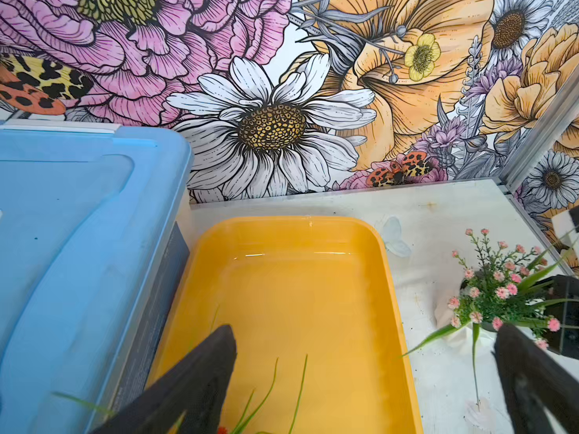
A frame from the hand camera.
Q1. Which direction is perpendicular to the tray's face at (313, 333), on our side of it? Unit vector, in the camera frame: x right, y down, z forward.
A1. [-0.04, -0.59, -0.81]

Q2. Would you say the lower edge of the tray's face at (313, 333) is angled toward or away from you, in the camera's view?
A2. toward

